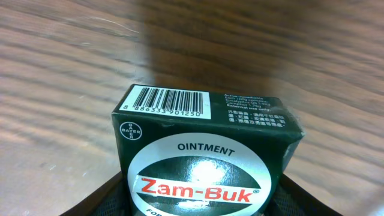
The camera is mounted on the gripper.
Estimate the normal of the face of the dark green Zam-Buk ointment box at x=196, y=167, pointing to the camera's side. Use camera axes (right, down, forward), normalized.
(-0.04, 0.45, -0.89)
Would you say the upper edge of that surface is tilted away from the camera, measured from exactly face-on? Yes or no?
no
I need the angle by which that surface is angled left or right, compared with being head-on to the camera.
left by 2 deg
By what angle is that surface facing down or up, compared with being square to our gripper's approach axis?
down by 1 deg
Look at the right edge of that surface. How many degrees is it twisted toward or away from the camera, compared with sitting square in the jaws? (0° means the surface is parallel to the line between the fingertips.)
toward by 2 deg
